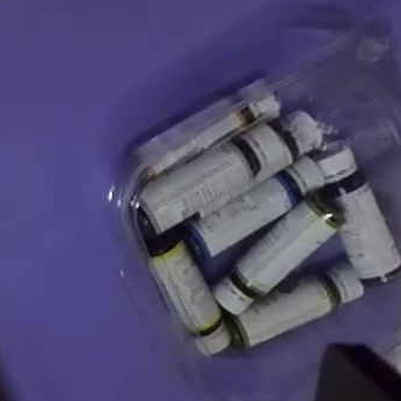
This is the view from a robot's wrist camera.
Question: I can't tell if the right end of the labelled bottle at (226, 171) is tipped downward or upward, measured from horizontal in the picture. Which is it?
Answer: upward

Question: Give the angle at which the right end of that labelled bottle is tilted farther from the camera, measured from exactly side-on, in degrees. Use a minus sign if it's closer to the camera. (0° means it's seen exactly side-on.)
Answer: 21

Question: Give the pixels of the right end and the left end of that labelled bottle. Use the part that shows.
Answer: (318, 123) and (140, 216)

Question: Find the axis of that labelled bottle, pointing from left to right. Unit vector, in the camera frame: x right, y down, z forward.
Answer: (0.84, -0.45, 0.31)

